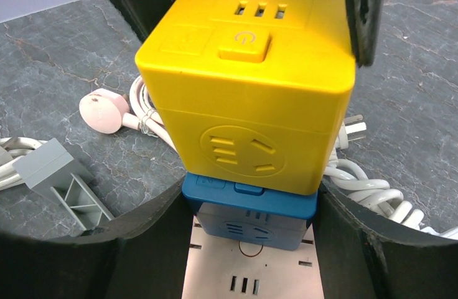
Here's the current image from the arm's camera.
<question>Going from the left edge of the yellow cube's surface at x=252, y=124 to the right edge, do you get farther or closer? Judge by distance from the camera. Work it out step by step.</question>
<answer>Normal (right, down, forward): [-0.25, 0.80, -0.55]
Result: closer</answer>
